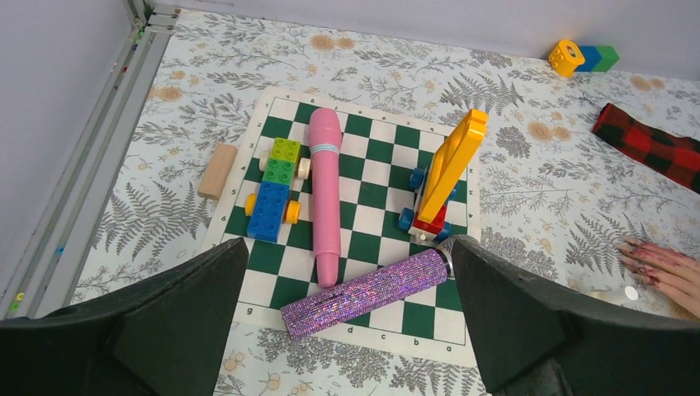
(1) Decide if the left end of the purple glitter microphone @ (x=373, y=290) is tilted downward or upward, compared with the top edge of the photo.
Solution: down
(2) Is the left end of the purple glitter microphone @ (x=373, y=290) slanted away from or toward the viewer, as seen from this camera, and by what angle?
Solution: 15° toward
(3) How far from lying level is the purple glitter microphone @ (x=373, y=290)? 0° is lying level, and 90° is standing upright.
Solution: 2°
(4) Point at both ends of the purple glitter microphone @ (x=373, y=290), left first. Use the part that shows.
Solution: (x=285, y=325) and (x=460, y=254)
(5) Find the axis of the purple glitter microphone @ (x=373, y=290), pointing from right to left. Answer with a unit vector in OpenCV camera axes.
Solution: [-0.92, 0.29, -0.26]
